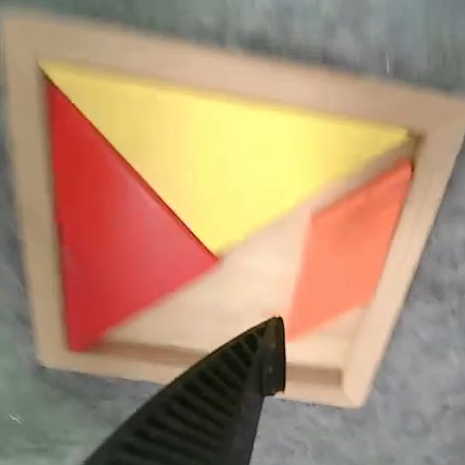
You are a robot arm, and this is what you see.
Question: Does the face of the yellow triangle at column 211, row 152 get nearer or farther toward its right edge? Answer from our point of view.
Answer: Nearer.

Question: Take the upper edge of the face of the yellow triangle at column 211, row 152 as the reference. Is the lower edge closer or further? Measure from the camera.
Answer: Further.

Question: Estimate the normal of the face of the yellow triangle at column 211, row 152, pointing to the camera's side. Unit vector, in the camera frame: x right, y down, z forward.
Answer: x=-0.24, y=0.49, z=-0.84

